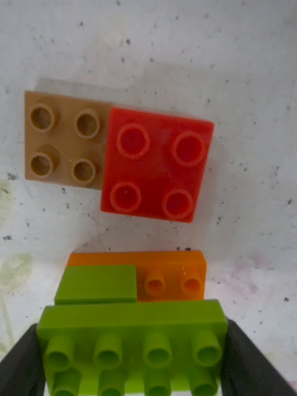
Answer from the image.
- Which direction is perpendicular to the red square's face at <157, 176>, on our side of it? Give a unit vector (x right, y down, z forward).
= x=0.16, y=0.33, z=-0.93
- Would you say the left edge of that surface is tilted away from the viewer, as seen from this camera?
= no
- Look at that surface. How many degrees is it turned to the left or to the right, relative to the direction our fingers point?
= 5° to the right
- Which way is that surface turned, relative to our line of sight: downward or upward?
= downward
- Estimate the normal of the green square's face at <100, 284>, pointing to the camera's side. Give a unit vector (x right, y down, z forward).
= x=0.02, y=-0.93, z=-0.36
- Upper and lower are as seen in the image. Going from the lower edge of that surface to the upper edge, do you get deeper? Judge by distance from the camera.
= yes
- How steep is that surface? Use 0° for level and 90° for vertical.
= 90°
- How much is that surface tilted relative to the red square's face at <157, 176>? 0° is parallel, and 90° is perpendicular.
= 88°
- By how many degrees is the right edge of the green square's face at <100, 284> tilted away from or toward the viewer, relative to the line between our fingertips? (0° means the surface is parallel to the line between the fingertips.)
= 1° toward the viewer
